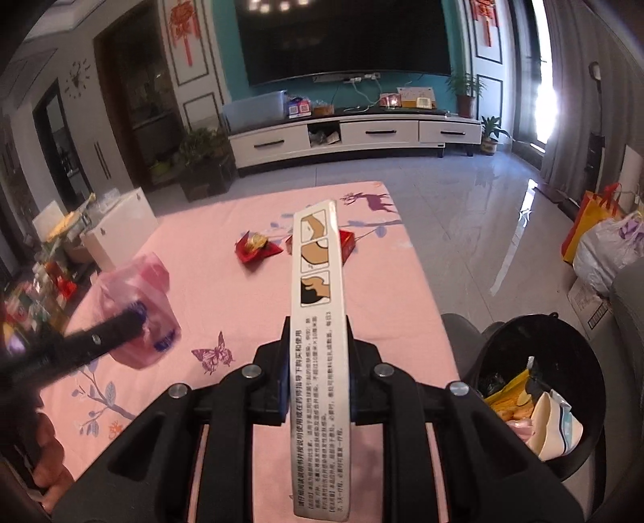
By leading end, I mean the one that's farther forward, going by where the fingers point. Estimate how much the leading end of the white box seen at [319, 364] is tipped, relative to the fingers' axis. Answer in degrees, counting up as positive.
48
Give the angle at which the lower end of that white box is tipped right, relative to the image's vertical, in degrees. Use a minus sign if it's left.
1
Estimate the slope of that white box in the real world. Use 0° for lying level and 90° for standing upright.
21°.
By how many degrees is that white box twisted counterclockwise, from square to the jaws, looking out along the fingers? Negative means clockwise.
1
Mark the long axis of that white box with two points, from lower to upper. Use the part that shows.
[321, 522] and [317, 200]
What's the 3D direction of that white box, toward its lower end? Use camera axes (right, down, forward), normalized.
(0.02, 0.89, -0.45)
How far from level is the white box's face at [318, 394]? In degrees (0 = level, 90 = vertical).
25°.
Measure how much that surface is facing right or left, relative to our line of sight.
Left by 24°.
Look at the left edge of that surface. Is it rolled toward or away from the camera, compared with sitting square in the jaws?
Away from the camera.
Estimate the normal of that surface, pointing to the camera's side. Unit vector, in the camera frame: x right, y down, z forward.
(-0.39, -0.43, -0.82)
